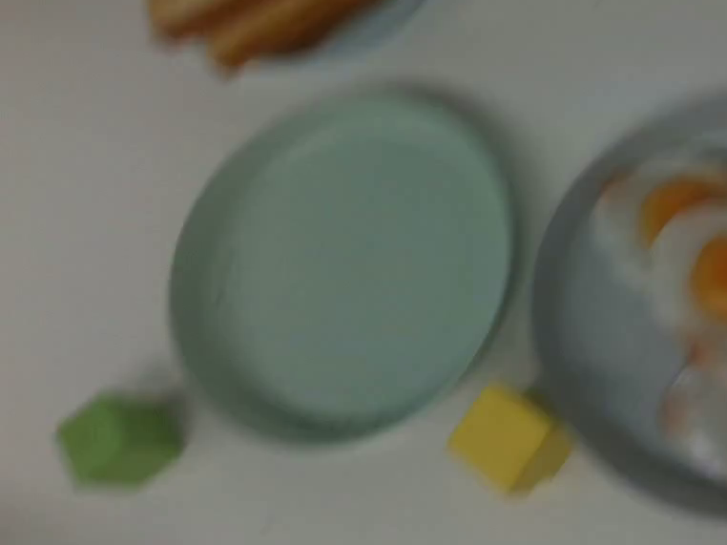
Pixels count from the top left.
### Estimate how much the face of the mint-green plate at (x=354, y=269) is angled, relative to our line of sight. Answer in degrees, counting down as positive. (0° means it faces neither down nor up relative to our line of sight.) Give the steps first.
Normal (right, down, forward): (-0.55, -0.26, -0.79)
Result: -19

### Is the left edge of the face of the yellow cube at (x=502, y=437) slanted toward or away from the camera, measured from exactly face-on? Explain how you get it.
Normal (right, down, forward): (-0.54, -0.27, -0.80)
Result: away

